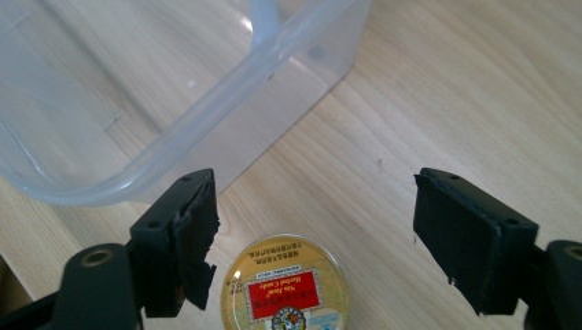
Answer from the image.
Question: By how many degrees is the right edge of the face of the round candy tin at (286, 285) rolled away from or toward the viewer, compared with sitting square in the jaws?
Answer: Toward by 2°

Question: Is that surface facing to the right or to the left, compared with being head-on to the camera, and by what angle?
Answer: Left by 2°

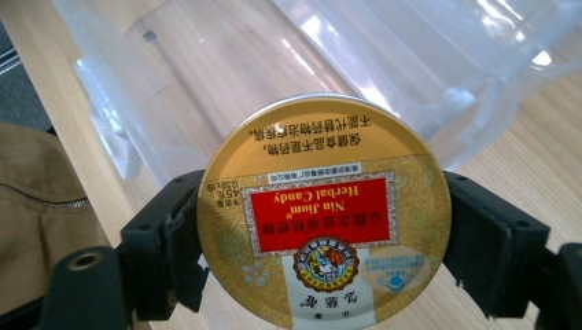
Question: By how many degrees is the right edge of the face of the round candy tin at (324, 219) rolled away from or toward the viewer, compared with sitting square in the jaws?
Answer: Toward by 4°

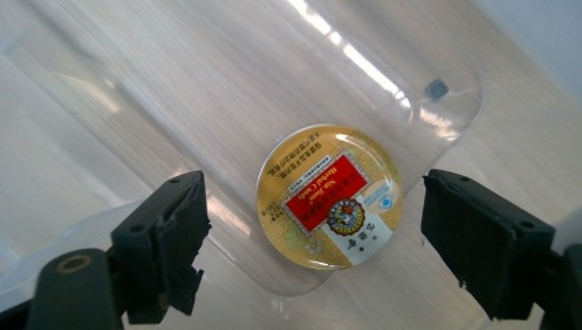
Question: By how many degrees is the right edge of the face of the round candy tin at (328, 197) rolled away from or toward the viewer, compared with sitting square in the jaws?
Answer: Away by 1°

